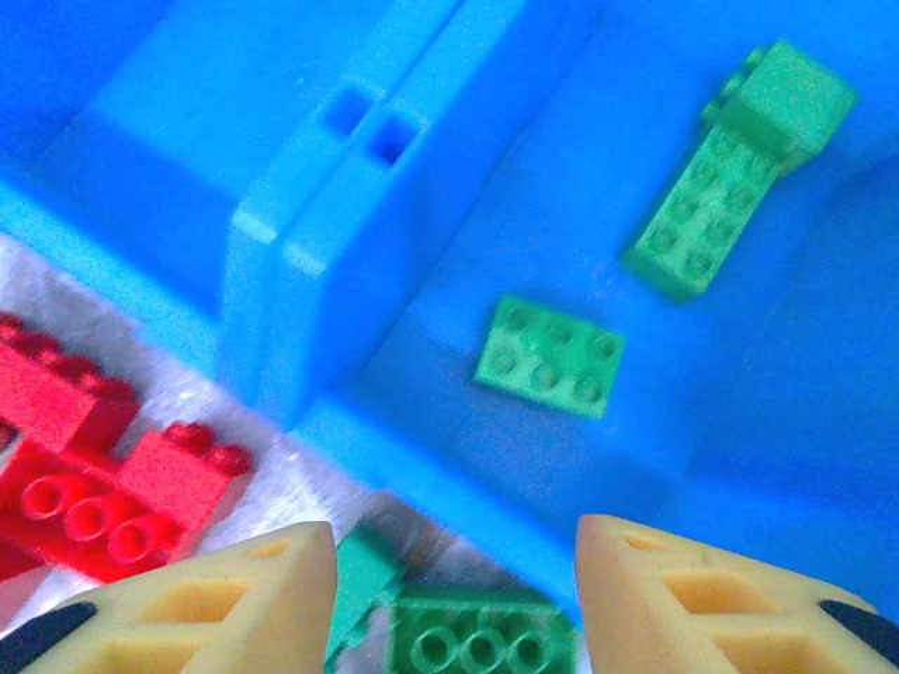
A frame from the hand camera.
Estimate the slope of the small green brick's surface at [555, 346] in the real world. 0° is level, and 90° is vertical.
4°
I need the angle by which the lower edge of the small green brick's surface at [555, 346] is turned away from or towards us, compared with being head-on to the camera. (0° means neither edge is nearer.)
7° towards us
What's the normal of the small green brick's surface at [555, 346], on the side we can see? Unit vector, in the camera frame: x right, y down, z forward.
x=-0.01, y=-0.13, z=-0.99
